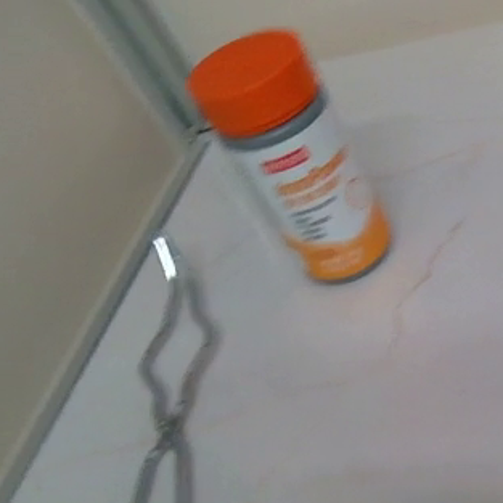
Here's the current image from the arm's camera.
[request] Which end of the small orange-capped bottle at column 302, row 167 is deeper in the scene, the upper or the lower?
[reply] Lower
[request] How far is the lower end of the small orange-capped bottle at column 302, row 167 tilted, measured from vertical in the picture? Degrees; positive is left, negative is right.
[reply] -30
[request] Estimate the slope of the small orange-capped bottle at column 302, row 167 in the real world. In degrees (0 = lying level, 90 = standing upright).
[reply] 88 deg
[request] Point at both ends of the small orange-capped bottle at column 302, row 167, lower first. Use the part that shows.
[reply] column 364, row 274 and column 230, row 42
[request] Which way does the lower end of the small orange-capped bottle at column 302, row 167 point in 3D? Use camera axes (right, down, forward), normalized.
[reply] x=0.49, y=0.71, z=0.49
